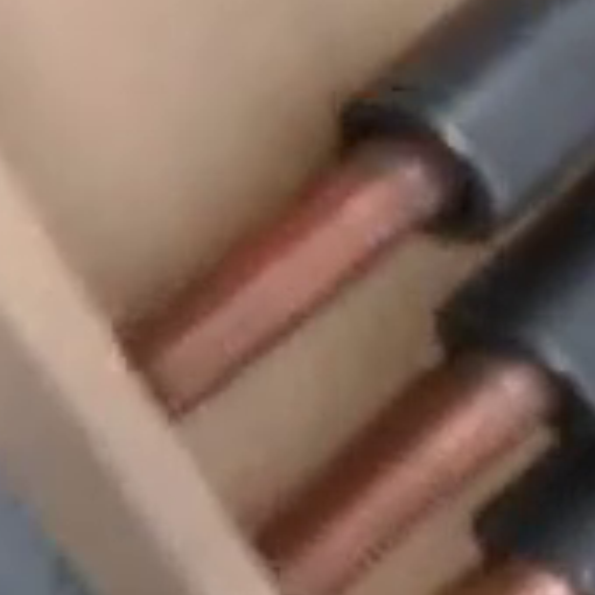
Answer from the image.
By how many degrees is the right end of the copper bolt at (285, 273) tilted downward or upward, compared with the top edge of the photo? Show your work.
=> Ends: right (438, 154); left (143, 382)
Result: 38° up
